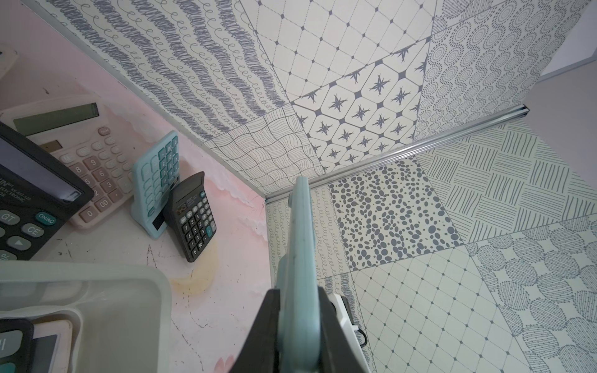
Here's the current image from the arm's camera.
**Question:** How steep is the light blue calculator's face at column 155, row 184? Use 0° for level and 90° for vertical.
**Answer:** 39°

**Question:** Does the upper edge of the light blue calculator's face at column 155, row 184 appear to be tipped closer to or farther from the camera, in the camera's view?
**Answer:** closer

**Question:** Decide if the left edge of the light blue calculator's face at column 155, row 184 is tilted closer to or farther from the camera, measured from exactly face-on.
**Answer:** closer

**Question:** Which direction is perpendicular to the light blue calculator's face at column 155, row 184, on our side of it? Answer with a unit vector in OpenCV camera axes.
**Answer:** x=0.96, y=0.26, z=0.14

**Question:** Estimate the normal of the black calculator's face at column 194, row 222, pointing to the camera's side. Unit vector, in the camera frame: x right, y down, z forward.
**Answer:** x=0.98, y=-0.15, z=-0.12

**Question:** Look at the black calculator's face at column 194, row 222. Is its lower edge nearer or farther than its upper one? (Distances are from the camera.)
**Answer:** nearer

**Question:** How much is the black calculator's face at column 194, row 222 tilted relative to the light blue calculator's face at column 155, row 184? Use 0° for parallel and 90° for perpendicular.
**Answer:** 28°

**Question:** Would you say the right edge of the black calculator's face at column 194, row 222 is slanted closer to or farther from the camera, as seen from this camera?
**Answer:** farther

